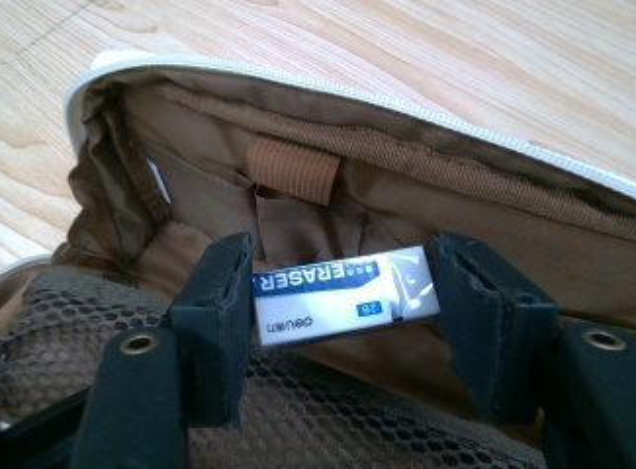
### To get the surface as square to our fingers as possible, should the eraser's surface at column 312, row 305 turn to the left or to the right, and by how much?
Turn it 5° to the right.

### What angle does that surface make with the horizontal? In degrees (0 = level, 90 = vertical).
7°.

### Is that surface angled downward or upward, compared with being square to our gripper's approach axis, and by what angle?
35° upward.

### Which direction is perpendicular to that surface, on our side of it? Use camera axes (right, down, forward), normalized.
[-0.03, -0.29, -0.96]

